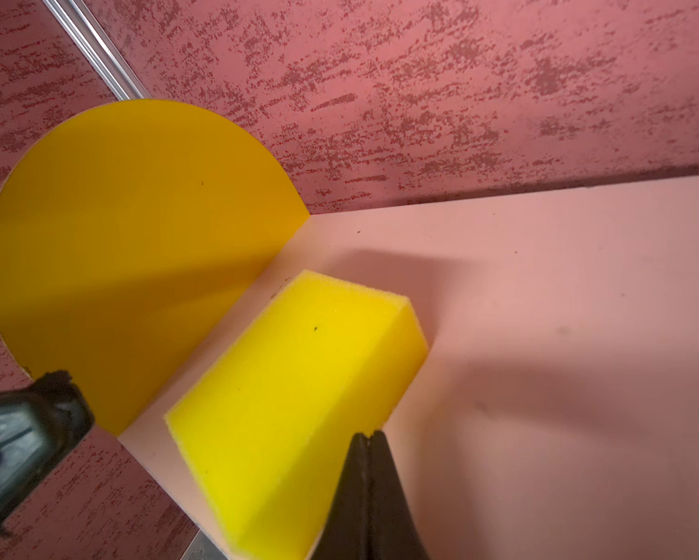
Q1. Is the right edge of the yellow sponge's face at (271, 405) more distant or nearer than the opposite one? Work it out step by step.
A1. Normal (right, down, forward): (-0.40, -0.71, -0.58)
Result: nearer

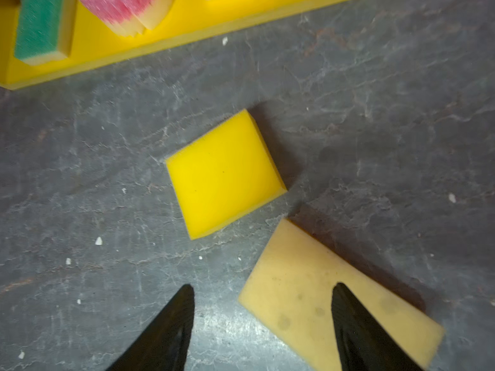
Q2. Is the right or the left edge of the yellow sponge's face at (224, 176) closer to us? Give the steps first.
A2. Normal (right, down, forward): (-0.33, -0.09, -0.94)
Result: the right edge

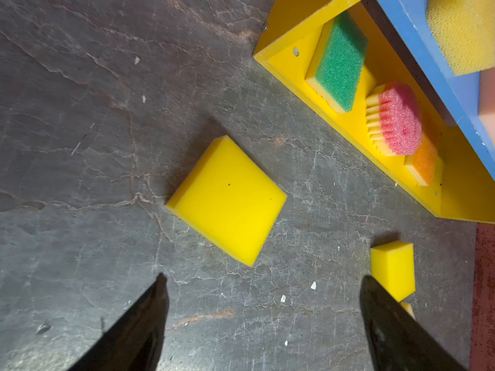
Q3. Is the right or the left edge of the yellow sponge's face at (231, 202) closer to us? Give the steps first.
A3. Normal (right, down, forward): (0.52, 0.03, -0.85)
Result: the left edge

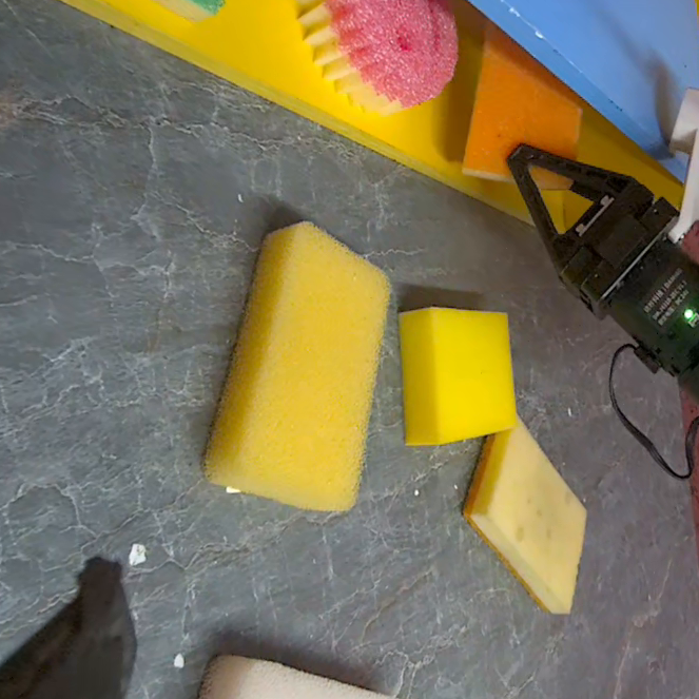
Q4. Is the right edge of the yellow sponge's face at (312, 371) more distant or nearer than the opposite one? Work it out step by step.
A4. Normal (right, down, forward): (0.70, -0.09, -0.70)
Result: more distant

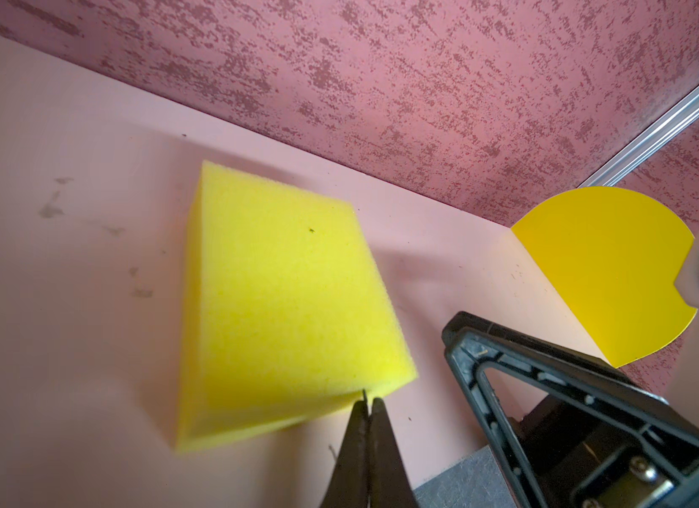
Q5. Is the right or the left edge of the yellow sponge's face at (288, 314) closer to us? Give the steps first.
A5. Normal (right, down, forward): (0.51, -0.57, -0.64)
Result: the left edge

